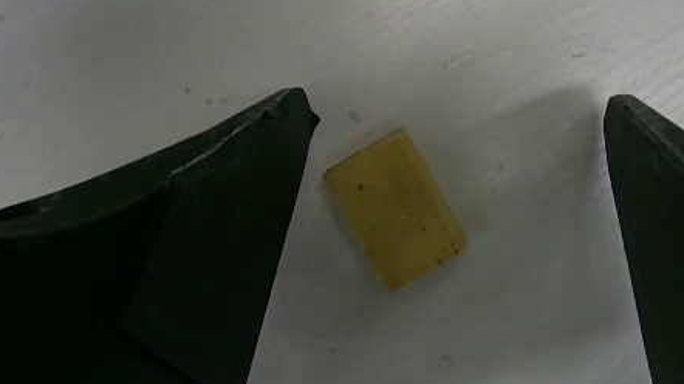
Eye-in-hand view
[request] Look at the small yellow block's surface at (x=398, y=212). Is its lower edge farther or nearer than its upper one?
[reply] farther
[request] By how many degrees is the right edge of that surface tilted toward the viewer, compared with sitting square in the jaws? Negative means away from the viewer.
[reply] -5
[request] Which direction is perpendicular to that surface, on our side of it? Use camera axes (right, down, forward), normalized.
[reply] [-0.13, 0.20, -0.97]
